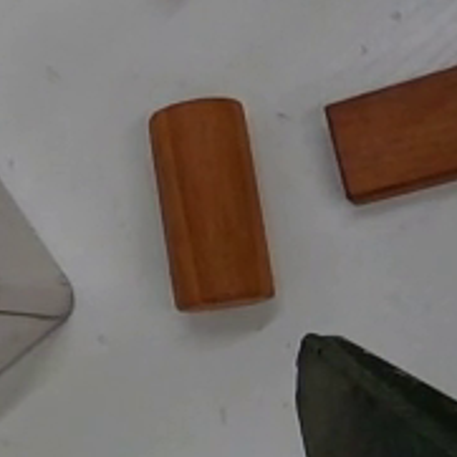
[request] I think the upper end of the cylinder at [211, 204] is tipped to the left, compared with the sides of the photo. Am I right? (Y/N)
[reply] Y
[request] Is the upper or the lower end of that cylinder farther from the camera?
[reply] The upper end
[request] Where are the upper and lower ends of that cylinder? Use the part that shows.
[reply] [194, 100] and [227, 307]
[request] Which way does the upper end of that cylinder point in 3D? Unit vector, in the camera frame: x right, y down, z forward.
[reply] x=-0.16, y=-0.98, z=0.15
